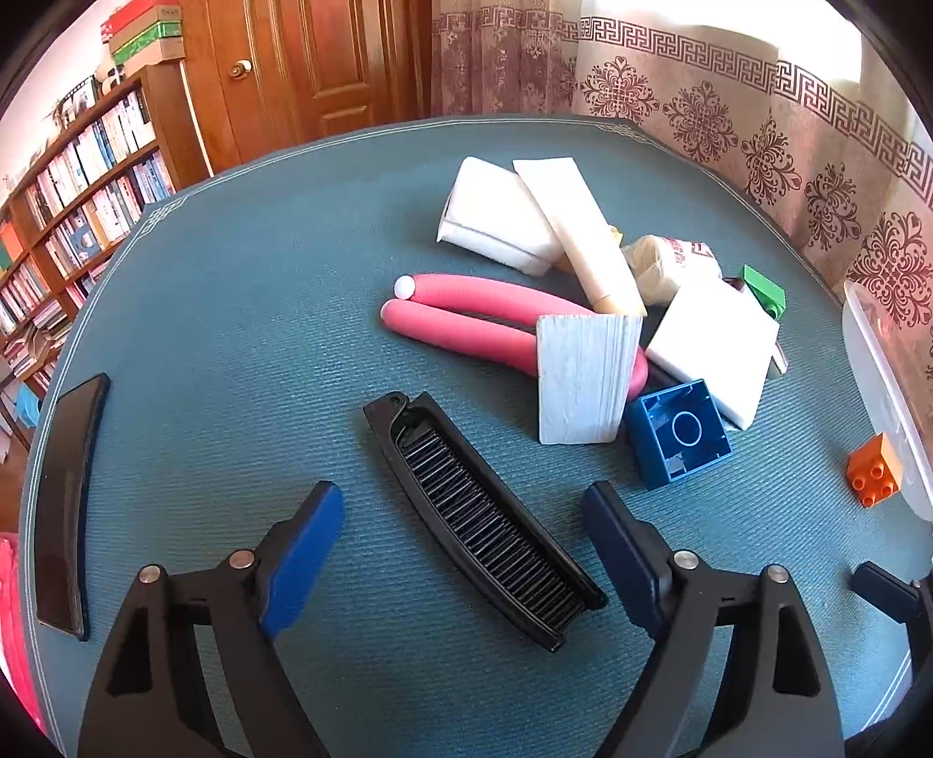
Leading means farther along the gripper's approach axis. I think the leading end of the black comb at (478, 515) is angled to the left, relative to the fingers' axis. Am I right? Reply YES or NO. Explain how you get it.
Ends: upper (387, 390); lower (575, 634)
Axis, lower to upper (right, down, forward): [-0.59, -0.67, 0.46]
Fingers: [-0.02, -0.23, 0.97]
Result: YES
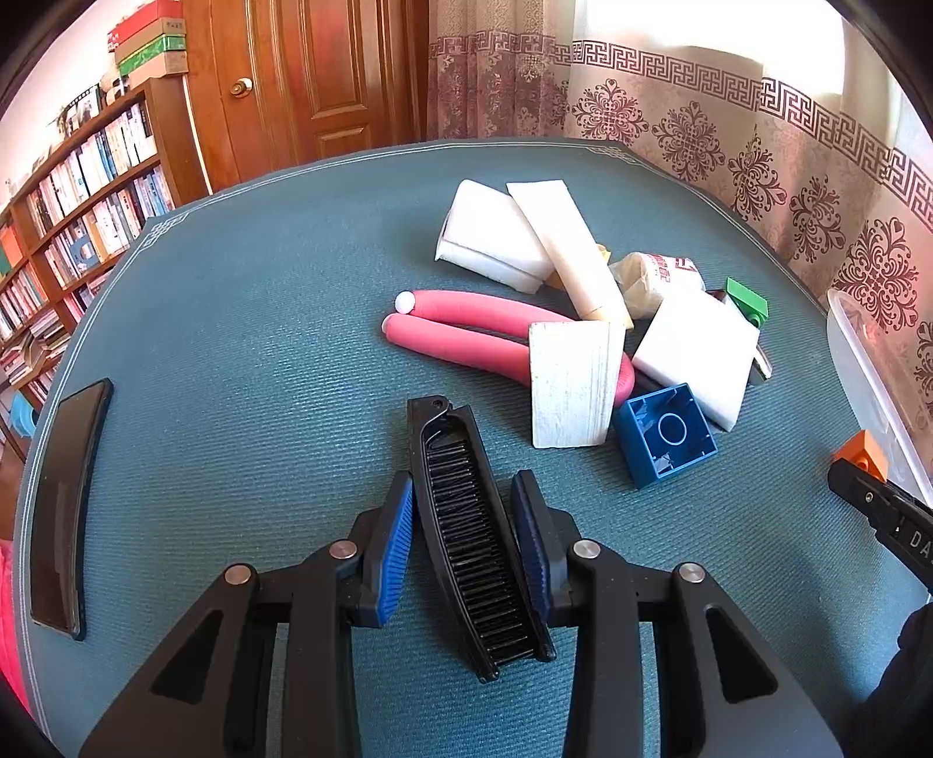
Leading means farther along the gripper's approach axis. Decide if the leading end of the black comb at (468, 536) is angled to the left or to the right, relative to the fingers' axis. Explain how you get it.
Ends: upper (428, 394); lower (512, 674)
Axis, lower to upper (right, down, forward): [-0.27, -0.75, 0.60]
Fingers: [-0.02, -0.23, 0.97]
Result: to the left
